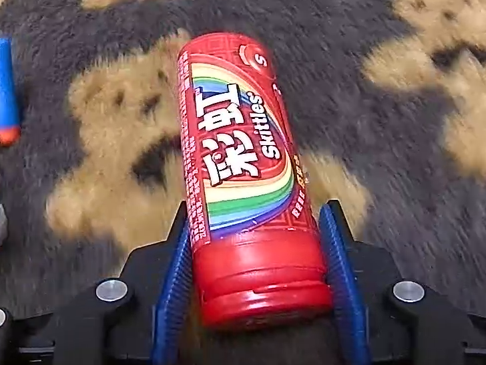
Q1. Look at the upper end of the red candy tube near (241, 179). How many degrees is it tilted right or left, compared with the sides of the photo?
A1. 9° left.

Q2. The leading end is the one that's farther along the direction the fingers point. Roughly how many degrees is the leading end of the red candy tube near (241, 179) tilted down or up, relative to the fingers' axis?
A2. 40° up.

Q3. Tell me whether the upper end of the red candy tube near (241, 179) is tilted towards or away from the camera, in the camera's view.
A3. Away.

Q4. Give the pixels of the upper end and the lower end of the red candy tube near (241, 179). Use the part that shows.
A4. (219, 32) and (265, 325)

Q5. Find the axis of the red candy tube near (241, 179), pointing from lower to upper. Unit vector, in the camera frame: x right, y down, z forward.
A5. [-0.14, -0.89, 0.43]

